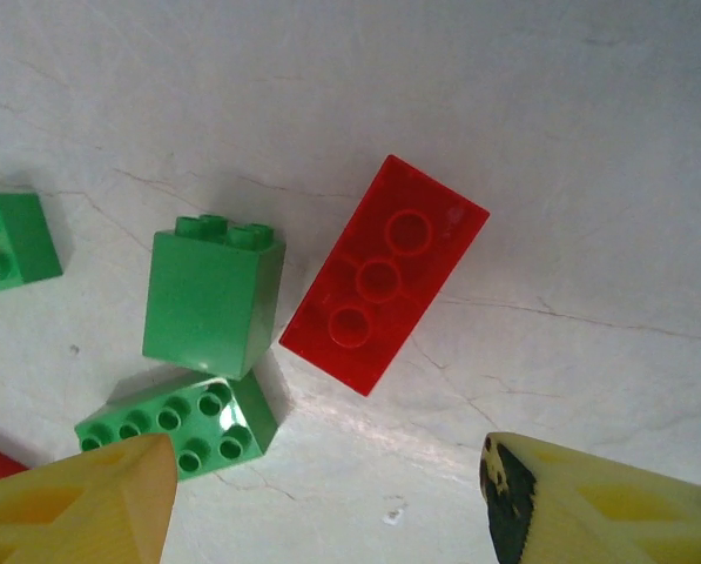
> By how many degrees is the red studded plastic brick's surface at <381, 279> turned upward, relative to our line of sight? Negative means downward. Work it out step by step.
Normal (right, down, forward): (-0.07, 0.21, -0.98)
Result: -12
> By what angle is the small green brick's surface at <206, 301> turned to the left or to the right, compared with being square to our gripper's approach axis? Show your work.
Normal (right, down, forward): (-0.05, 0.15, -0.99)
Fingers: (-0.05, -0.44, 0.90)
Result: left by 6°
